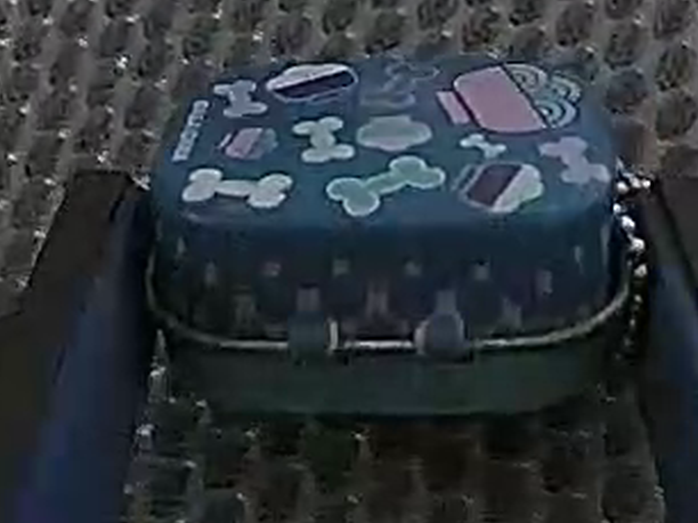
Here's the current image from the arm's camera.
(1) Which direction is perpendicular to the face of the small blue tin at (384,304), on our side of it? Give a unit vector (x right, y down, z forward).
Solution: x=-0.08, y=0.55, z=-0.83
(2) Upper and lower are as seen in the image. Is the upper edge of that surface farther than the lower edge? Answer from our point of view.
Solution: No
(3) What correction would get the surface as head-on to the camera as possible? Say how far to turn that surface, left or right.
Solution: Turn it right by 4 degrees
